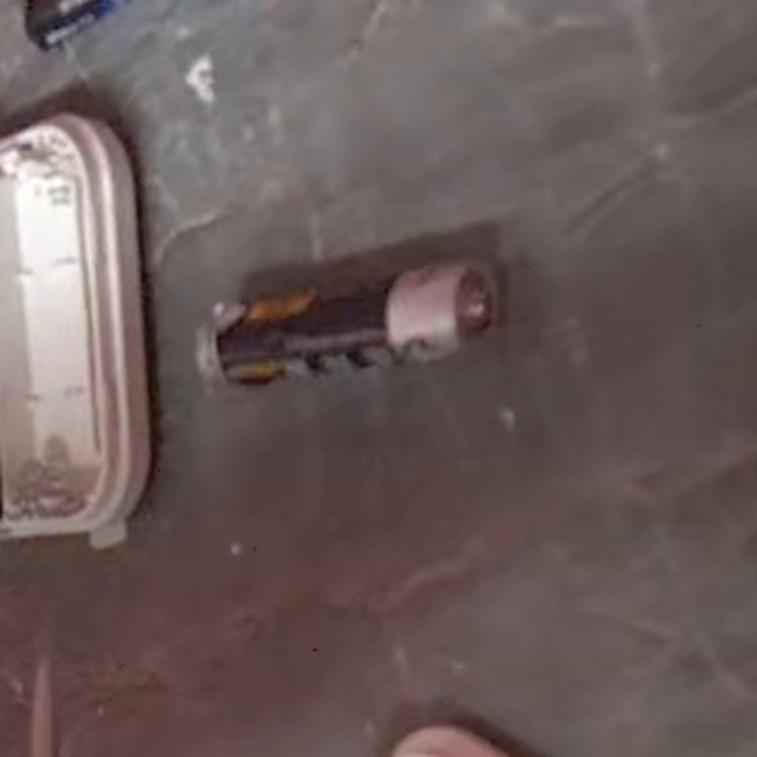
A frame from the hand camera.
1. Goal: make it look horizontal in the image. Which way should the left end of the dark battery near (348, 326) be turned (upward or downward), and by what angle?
Turn it 9 degrees up.
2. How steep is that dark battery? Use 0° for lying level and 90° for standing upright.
2 degrees.
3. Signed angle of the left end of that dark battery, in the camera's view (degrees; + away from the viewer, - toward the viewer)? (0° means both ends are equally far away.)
39
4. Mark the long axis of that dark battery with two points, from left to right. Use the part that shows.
(207, 349) and (496, 302)
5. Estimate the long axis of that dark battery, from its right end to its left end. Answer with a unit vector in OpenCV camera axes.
x=-0.79, y=0.05, z=0.61
